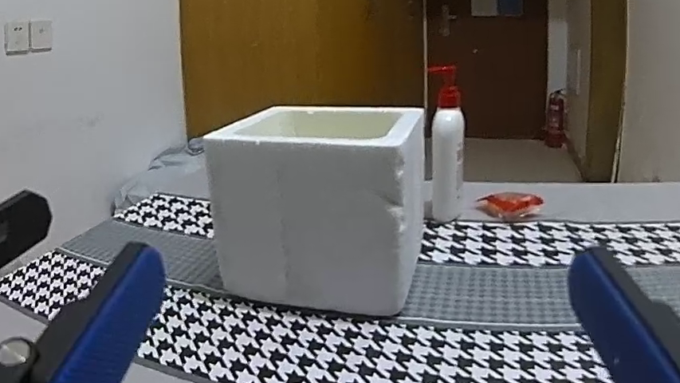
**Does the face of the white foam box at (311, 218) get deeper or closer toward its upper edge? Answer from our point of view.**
closer

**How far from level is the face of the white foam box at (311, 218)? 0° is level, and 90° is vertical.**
89 degrees

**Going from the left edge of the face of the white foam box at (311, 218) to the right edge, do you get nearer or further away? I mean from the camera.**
nearer

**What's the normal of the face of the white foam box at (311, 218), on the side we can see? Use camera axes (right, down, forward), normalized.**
(-0.26, 0.32, -0.91)

